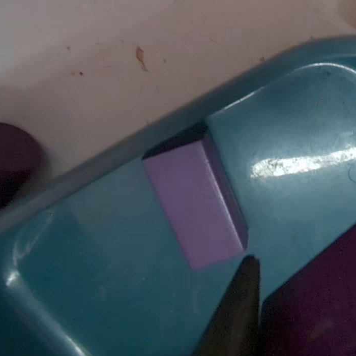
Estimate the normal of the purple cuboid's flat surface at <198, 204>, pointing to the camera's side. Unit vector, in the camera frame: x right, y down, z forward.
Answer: x=-0.21, y=0.49, z=-0.85
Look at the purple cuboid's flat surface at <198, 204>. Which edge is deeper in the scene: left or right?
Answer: left
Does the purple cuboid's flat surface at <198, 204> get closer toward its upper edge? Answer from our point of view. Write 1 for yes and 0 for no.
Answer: 1
